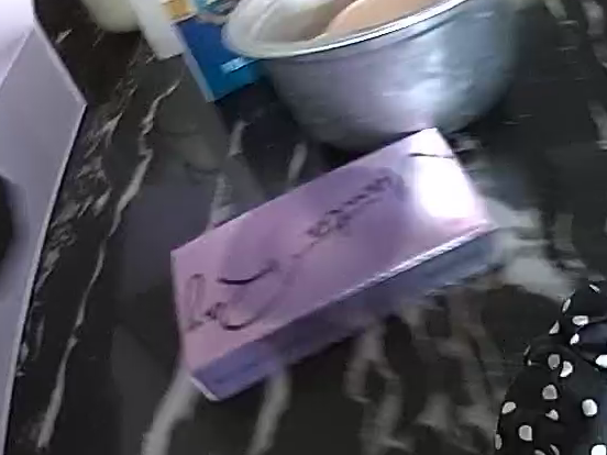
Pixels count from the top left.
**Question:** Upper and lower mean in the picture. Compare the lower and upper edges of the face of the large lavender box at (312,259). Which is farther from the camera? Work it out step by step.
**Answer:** Normal (right, down, forward): x=-0.39, y=-0.65, z=-0.65
Result: the upper edge

